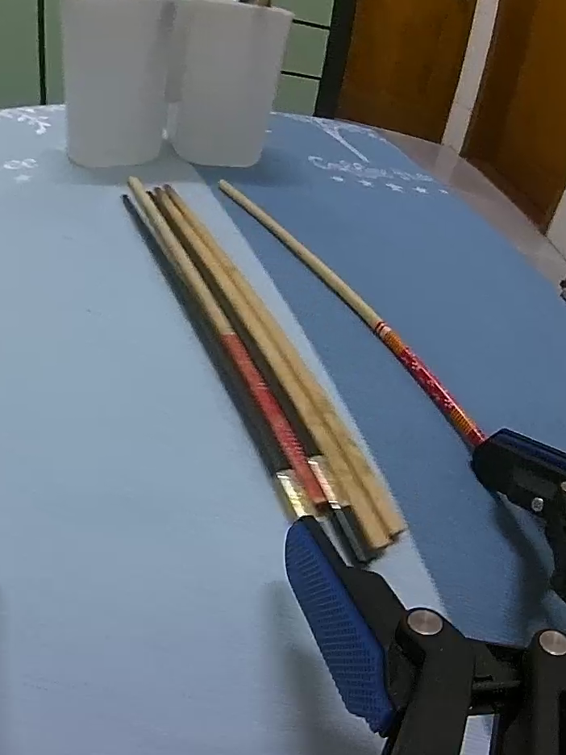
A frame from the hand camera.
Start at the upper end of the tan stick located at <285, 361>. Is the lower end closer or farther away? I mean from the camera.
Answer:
Closer.
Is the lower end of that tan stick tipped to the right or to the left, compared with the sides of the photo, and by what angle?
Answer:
To the right by 33°.
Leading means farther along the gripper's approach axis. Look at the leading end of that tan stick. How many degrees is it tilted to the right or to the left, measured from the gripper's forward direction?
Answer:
To the left by 17°.
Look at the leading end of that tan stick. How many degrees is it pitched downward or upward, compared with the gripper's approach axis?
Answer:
Upward by 33°.
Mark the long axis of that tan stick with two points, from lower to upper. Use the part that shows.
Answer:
<390, 543> and <164, 190>
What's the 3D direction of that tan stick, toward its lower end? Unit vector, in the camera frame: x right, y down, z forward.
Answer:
[0.44, 0.71, -0.55]
